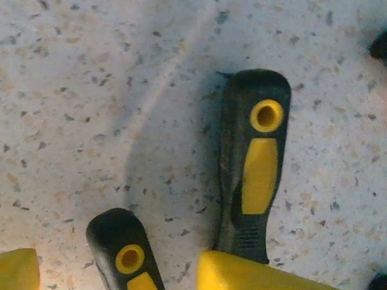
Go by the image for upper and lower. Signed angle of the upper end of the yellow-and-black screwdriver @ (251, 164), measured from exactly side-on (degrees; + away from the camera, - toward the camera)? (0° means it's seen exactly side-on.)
-18
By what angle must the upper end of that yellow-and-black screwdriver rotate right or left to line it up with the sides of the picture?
turn it left by 6 degrees
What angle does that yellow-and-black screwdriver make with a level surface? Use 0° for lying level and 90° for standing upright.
5 degrees
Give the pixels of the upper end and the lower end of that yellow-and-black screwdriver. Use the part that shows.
(261, 69) and (241, 258)
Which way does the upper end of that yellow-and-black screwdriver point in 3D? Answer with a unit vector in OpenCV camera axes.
[0.05, -0.97, -0.25]
